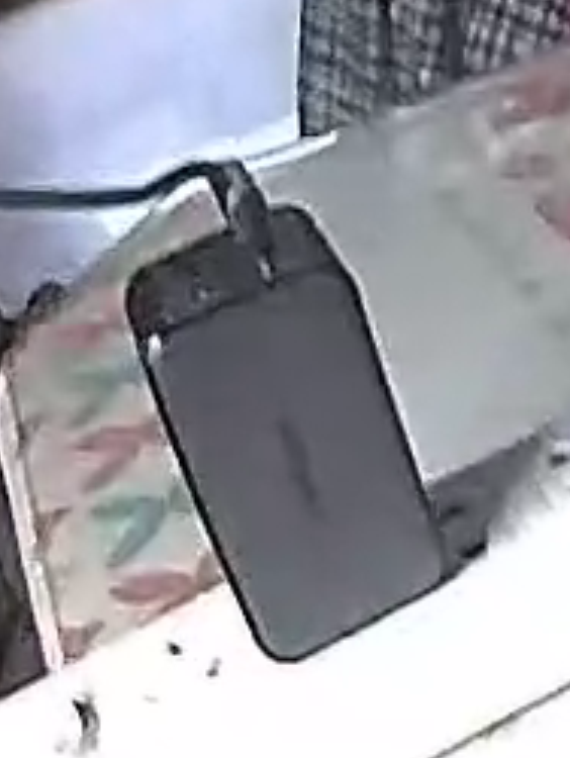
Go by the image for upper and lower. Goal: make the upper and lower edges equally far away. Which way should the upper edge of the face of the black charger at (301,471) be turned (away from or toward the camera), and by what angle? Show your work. Normal (right, down, forward): [0.23, 0.32, -0.92]
Result: Turn it 22° away from the camera.
